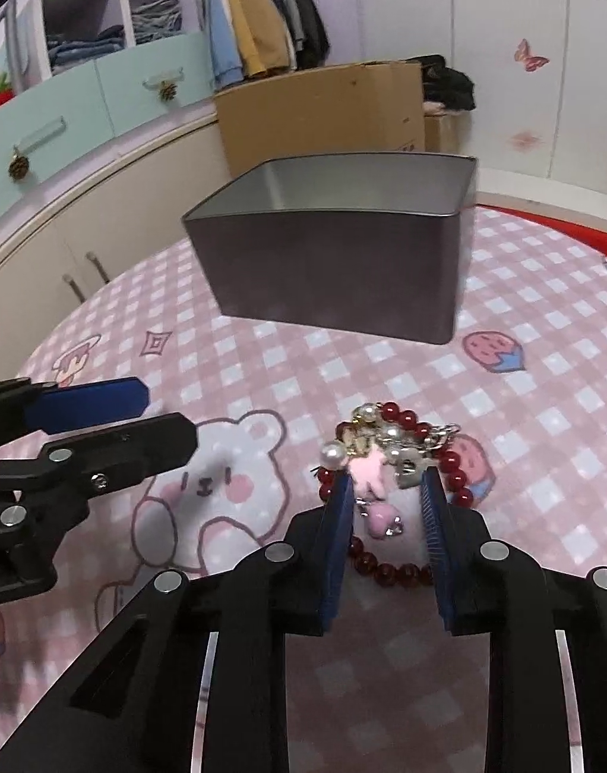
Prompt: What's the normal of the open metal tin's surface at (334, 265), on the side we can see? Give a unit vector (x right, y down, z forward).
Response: x=-0.40, y=0.77, z=-0.50

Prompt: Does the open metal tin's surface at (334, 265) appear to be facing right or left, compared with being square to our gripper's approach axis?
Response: Left.

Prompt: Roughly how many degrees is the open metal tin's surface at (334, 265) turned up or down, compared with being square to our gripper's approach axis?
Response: 40 deg down.

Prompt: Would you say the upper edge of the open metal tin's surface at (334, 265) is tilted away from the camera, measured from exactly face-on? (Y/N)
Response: N

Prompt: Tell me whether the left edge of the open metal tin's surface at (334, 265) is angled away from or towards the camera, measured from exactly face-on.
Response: Away.

